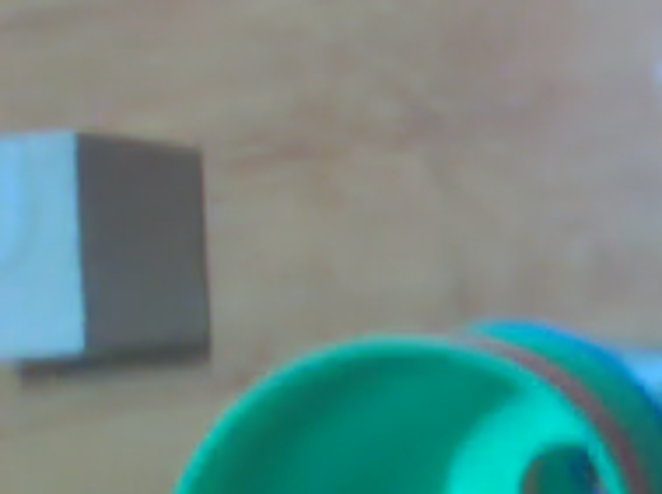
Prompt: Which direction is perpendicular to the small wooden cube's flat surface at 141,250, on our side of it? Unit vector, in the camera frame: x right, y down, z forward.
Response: x=0.91, y=-0.07, z=-0.42

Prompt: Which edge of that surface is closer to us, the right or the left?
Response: Left.

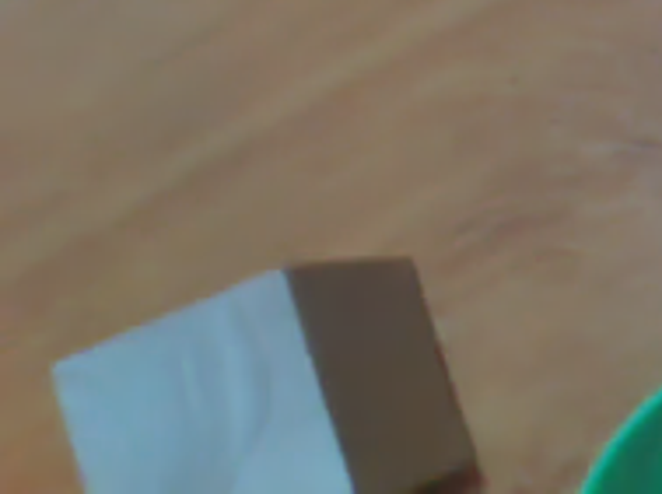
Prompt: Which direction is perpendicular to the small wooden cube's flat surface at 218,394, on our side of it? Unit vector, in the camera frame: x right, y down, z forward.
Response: x=-0.46, y=0.02, z=-0.89

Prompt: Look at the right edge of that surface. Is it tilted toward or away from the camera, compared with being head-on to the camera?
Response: Toward.

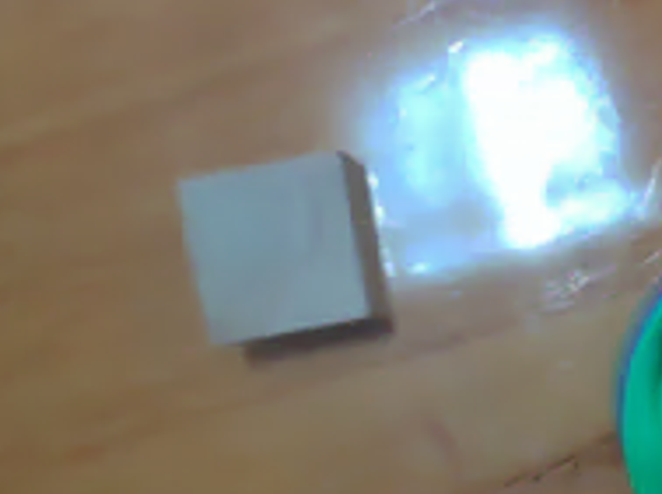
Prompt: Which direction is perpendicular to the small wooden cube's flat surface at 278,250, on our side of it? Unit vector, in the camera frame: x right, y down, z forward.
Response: x=-0.16, y=-0.03, z=-0.99

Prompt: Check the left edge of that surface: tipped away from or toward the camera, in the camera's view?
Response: Away.

